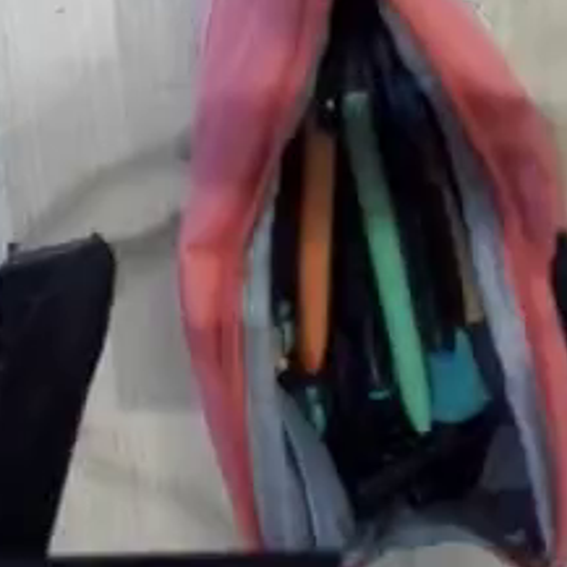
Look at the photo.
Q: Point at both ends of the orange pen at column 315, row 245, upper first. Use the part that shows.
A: column 321, row 119 and column 309, row 372
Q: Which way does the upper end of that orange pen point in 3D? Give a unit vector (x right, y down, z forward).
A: x=0.04, y=-0.96, z=-0.28
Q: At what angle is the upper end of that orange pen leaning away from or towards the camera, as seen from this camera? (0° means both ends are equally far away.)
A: 14° towards.
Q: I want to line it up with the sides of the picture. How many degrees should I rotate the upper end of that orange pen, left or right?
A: Turn it 3° left.
